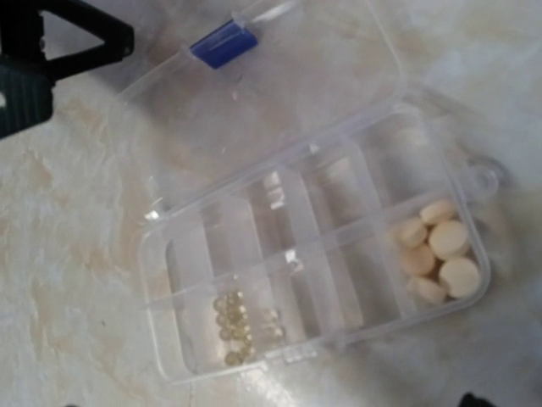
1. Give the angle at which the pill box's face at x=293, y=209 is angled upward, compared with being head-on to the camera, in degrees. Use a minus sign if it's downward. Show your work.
Normal (right, down, forward): [-0.51, -0.21, -0.84]
Result: 13
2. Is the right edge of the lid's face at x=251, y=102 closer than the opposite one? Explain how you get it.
Normal (right, down, forward): [-0.51, -0.21, -0.84]
Result: Yes
